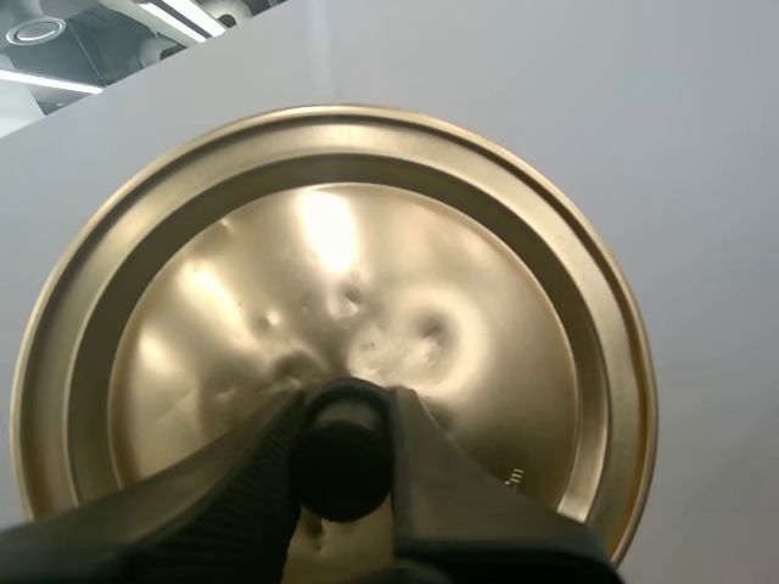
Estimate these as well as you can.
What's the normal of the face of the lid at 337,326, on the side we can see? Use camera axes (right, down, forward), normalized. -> (0.01, -0.03, -1.00)
